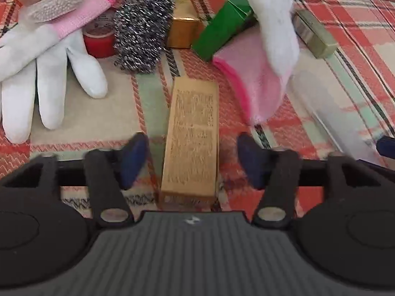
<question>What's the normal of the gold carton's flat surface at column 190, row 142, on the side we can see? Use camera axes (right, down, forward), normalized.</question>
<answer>[0.14, -0.38, -0.91]</answer>
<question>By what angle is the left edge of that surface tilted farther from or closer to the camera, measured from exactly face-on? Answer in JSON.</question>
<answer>{"direction": "closer", "degrees": 7}</answer>
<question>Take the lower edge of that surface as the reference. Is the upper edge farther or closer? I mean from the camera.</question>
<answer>Farther</answer>
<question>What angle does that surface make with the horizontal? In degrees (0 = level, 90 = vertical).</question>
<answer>4°</answer>
